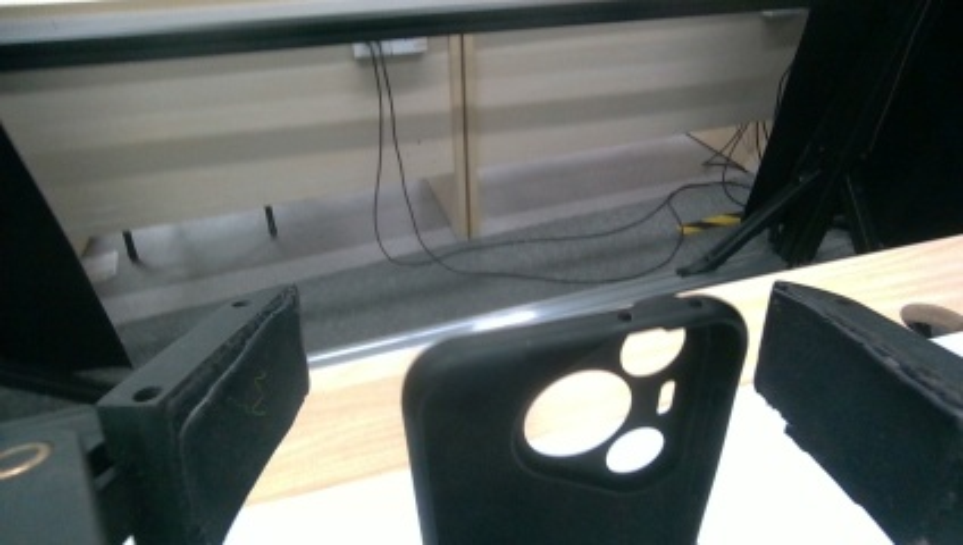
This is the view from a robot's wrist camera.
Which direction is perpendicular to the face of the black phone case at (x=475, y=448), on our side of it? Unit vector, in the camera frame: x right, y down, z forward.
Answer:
x=0.24, y=0.44, z=-0.87
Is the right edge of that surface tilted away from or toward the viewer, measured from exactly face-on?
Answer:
away from the viewer
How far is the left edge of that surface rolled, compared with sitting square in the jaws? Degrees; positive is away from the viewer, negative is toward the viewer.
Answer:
-14
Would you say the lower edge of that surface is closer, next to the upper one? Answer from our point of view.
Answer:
no
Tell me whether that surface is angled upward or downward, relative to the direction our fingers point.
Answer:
downward
